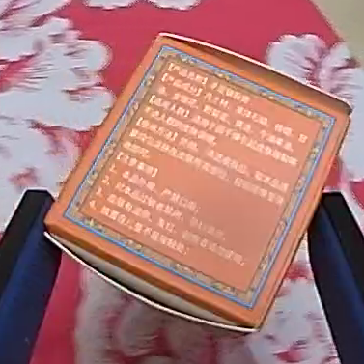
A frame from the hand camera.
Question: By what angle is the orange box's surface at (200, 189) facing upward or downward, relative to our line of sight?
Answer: Upward by 21 deg.

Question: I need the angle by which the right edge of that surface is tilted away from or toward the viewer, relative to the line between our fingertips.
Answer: Toward the viewer by 1 deg.

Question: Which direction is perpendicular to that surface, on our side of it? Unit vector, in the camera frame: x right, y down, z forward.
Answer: [-0.02, -0.37, -0.93]

